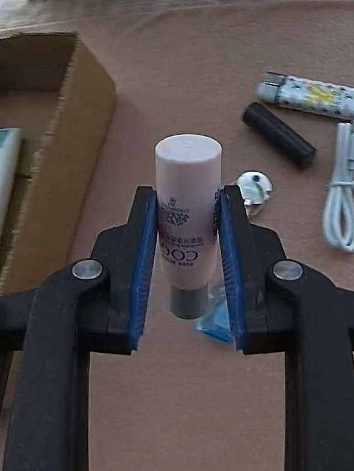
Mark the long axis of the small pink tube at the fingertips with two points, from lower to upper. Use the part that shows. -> (189, 319) and (188, 133)
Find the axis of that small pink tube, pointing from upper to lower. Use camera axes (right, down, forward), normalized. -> [0.01, 0.86, 0.51]
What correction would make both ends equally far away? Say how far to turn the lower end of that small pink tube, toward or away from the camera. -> turn it 32 degrees toward the camera
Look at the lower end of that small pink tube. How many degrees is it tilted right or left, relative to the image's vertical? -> 0 degrees
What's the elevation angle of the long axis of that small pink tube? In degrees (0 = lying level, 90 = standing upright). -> 41 degrees
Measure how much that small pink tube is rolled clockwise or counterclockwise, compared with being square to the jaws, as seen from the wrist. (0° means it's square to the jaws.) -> 1 degree counterclockwise
